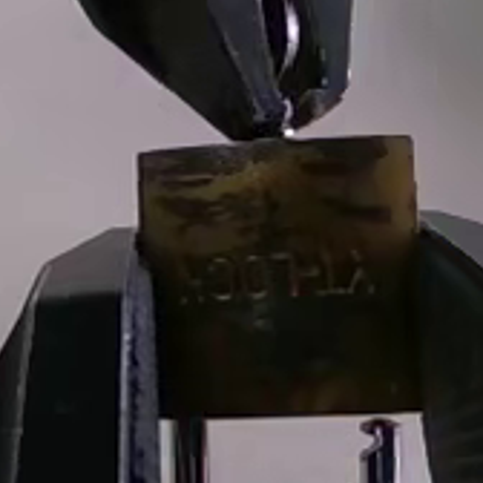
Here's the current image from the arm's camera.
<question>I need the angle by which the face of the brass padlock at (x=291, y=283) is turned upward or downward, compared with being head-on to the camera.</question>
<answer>Up by 1 degree</answer>
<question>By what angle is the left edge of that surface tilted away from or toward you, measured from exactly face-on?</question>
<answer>Toward by 4 degrees</answer>
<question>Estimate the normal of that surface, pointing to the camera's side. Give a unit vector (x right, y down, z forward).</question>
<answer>[0.02, -0.05, -1.00]</answer>
